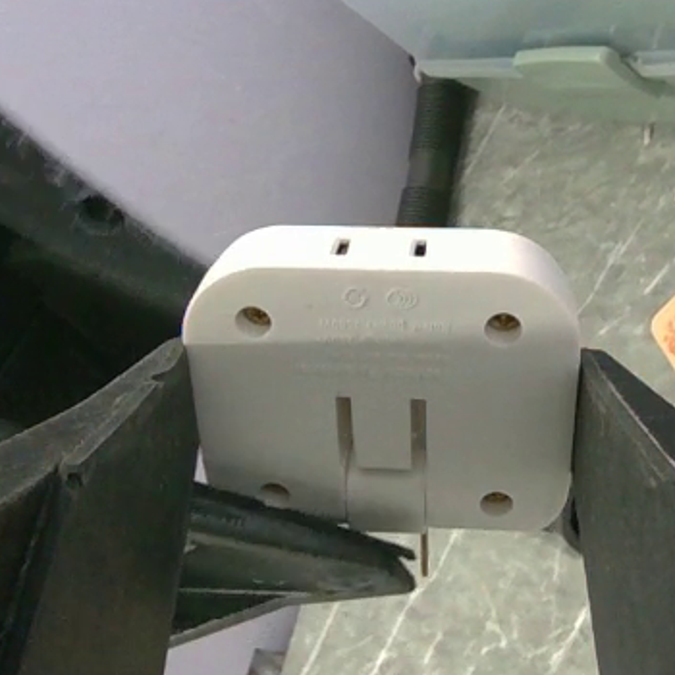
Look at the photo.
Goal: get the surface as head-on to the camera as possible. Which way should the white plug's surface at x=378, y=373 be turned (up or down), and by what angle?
Turn it up by 36°.
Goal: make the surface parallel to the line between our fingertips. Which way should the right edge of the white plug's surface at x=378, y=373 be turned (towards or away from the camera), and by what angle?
Turn it away from the camera by 1°.
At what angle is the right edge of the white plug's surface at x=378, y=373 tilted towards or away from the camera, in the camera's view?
Towards by 6°.
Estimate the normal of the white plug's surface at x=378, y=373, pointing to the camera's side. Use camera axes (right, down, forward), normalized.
[-0.12, 0.54, -0.83]
